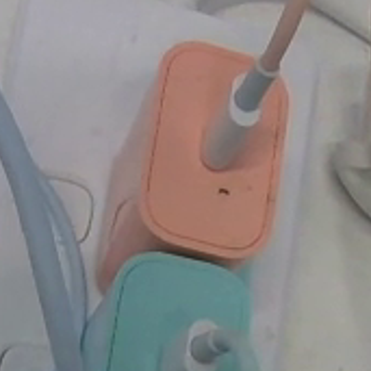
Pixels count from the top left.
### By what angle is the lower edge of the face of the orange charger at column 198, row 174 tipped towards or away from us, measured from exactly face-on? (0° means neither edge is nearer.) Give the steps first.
Normal (right, down, forward): (0.19, -0.36, -0.91)
Result: 22 degrees towards us

